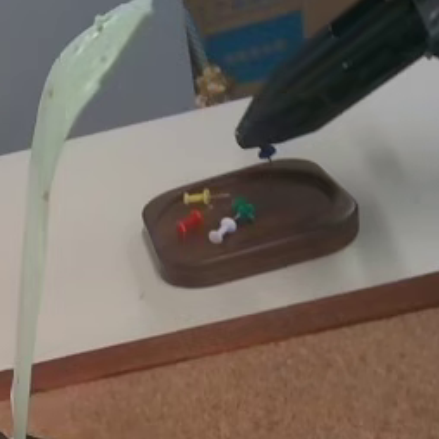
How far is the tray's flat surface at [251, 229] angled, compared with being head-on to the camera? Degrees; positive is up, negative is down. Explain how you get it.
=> Normal (right, down, forward): [-0.16, -0.88, -0.45]
Result: 62
